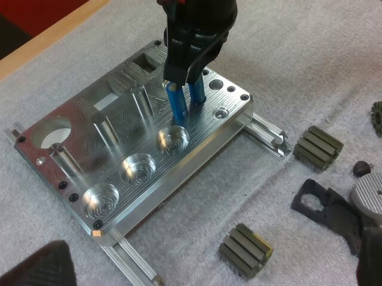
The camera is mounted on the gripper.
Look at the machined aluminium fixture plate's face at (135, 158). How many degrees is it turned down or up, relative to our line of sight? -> up by 31°
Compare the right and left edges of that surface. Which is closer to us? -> right
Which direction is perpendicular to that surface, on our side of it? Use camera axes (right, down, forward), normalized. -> x=-0.13, y=-0.54, z=-0.83
